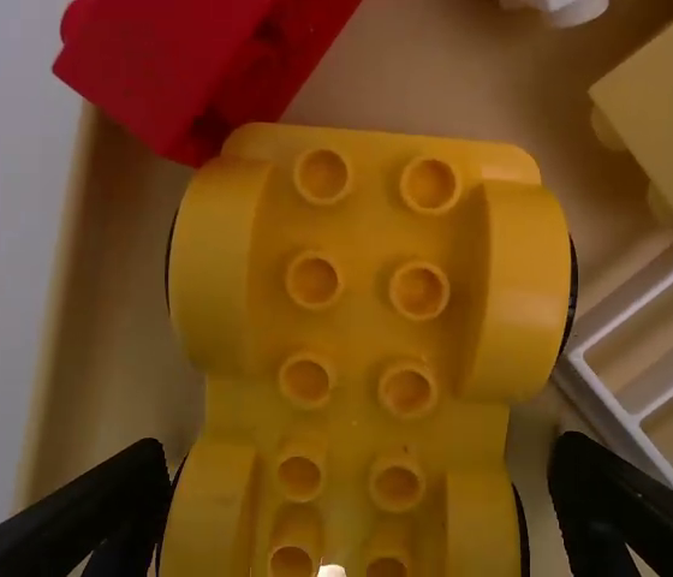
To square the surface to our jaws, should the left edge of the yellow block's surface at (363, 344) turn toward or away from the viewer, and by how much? turn it toward the viewer by 5 degrees
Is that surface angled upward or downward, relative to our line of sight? down
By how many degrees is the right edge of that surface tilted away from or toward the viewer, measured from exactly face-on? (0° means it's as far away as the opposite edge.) toward by 5 degrees
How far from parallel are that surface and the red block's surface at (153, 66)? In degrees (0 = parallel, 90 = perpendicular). 2 degrees
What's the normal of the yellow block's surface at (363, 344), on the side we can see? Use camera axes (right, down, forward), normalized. (-0.14, 0.11, -0.98)
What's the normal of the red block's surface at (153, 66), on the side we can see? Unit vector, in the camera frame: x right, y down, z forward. (-0.12, 0.15, -0.98)
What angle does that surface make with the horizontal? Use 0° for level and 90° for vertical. 2 degrees
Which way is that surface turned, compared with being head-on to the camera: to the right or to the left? left
